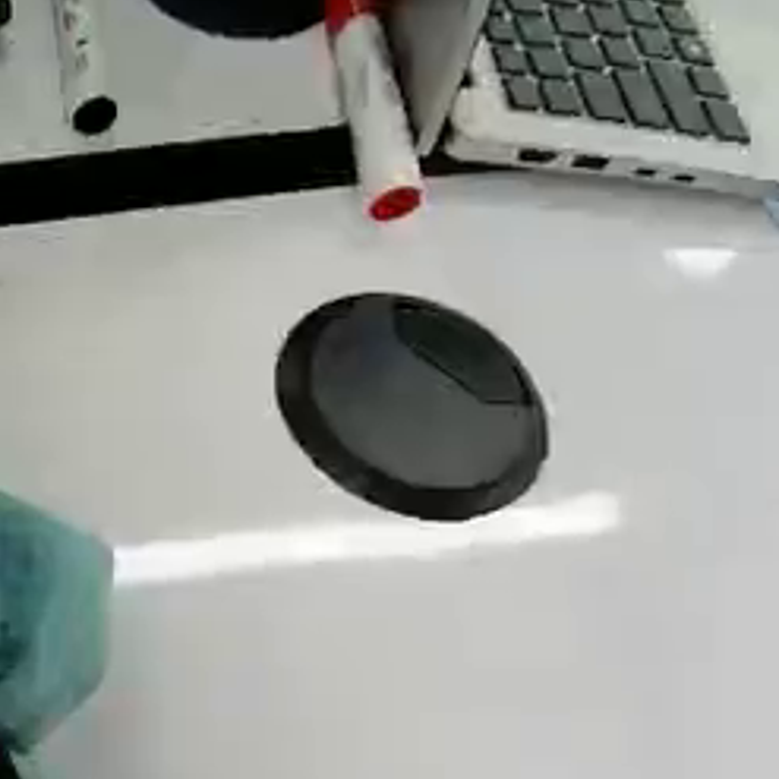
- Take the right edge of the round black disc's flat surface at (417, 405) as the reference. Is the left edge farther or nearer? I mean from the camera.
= Nearer.
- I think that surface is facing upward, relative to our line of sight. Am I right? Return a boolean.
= True
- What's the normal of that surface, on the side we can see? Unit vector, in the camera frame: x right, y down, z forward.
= x=0.51, y=-0.53, z=-0.68
